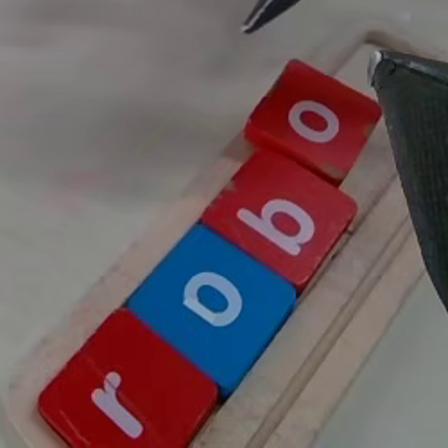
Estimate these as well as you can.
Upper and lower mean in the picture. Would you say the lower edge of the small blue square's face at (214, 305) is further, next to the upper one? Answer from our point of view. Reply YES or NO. NO
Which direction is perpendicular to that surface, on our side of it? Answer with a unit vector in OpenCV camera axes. (-0.01, -0.51, -0.86)
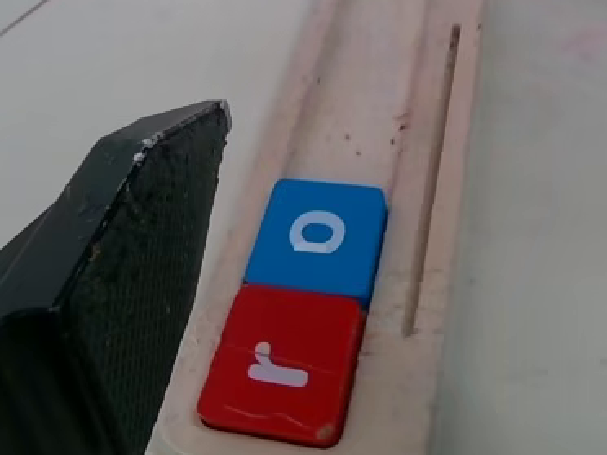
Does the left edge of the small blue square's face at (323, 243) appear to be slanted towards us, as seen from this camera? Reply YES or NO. NO
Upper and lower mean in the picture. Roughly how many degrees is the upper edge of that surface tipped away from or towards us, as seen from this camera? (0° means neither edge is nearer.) Away by 31°
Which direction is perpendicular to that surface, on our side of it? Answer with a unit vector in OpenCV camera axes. (-0.16, -0.53, -0.84)
